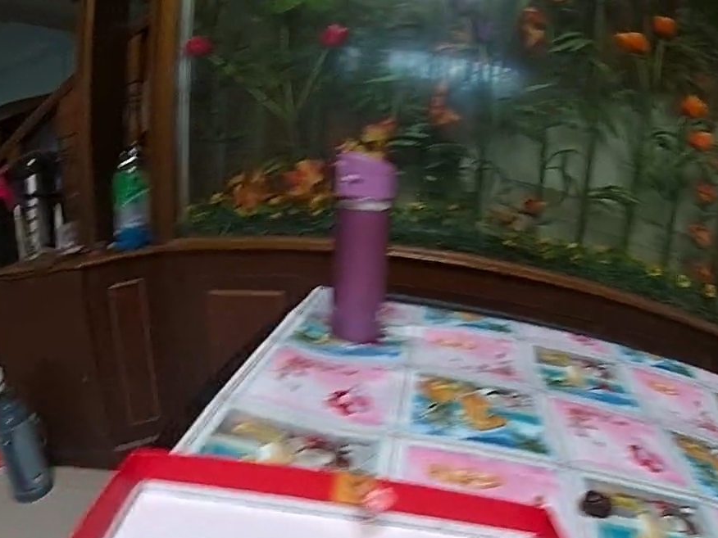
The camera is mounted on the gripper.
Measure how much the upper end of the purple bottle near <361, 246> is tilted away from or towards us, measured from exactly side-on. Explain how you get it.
Ends: upper <365, 152>; lower <357, 342>
Axis, lower to upper (right, down, forward): x=0.04, y=-0.98, z=-0.21
Result: 10 degrees towards
